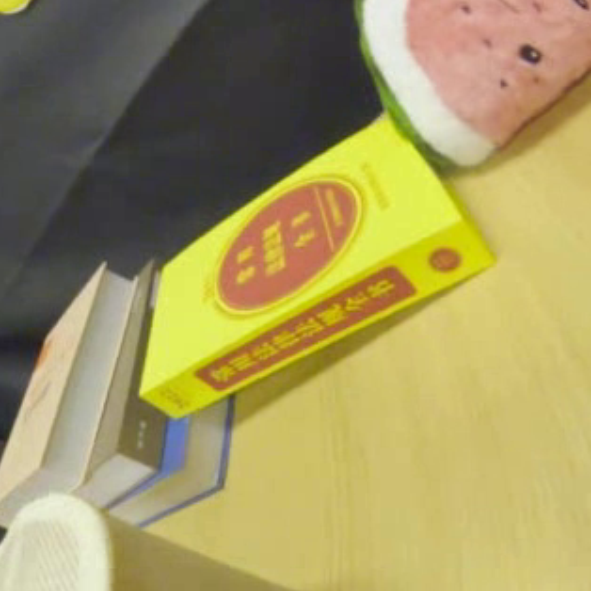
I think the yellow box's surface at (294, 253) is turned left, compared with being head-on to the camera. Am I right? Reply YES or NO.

YES

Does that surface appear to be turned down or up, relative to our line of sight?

up

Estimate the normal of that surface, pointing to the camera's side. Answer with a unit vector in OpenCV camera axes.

(-0.61, -0.59, -0.53)

